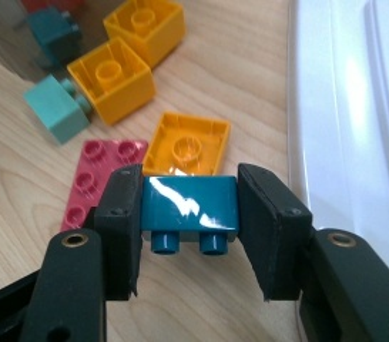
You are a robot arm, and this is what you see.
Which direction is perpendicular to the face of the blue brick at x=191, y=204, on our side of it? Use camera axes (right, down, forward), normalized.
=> x=0.08, y=-0.41, z=-0.91
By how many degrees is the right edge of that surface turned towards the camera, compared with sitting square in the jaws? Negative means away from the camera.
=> 1
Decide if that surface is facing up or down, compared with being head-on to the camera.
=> up
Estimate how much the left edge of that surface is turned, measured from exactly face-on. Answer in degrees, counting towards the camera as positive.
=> 4
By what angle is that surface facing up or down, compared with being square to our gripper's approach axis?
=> 42° up
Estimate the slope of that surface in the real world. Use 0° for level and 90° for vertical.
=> 11°
